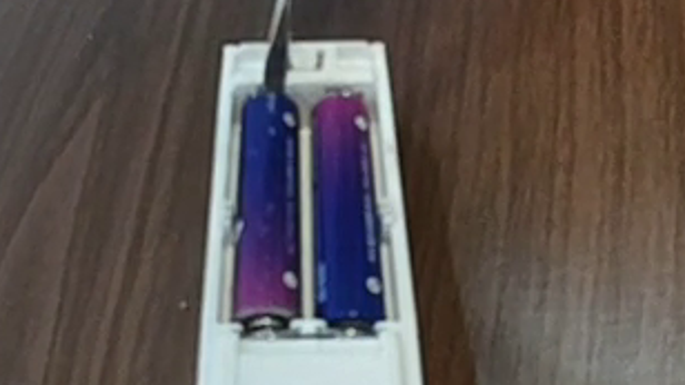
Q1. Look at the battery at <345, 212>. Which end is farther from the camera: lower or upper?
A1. the upper end

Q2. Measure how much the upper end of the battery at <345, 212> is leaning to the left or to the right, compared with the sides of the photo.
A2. 4° to the left

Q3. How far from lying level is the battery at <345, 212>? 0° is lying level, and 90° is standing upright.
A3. 5°

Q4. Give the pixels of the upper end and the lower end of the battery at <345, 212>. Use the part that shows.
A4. <336, 94> and <354, 331>

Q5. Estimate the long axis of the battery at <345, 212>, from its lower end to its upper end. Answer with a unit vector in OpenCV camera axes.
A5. (-0.06, -0.79, 0.62)

